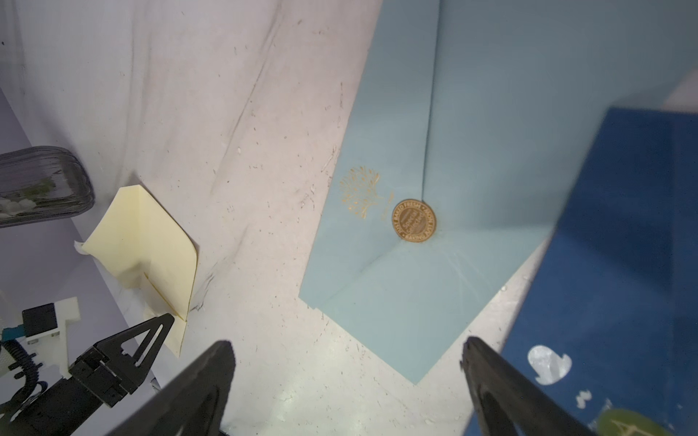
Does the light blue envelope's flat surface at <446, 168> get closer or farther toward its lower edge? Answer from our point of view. Farther
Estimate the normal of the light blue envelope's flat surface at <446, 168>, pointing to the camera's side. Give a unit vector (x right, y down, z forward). (-0.46, 0.36, -0.81)
